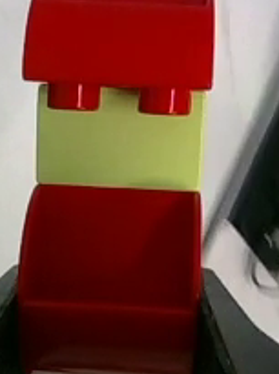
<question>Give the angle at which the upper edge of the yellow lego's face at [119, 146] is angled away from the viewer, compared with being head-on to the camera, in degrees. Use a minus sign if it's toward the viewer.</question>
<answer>-9</answer>
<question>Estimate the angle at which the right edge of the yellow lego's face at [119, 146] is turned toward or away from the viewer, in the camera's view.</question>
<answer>Away by 1°.</answer>
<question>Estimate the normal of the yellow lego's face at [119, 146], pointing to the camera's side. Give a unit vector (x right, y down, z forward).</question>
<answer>[0.05, 0.22, -0.97]</answer>
